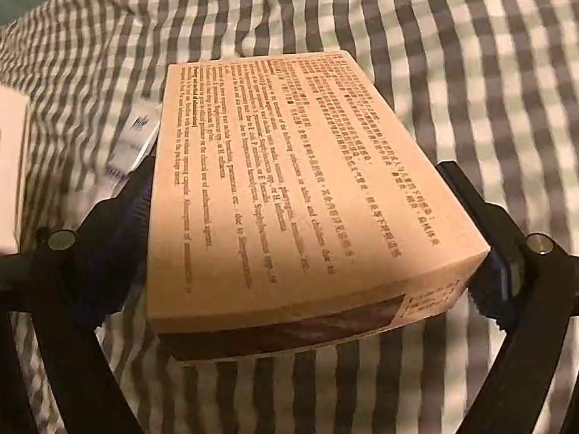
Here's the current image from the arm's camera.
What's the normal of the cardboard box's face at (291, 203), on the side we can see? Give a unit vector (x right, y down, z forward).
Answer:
(0.00, -0.66, -0.75)
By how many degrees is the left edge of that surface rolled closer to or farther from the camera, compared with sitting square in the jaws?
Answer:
1° closer to the camera
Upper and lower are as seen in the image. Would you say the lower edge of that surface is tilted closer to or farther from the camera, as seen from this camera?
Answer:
closer to the camera
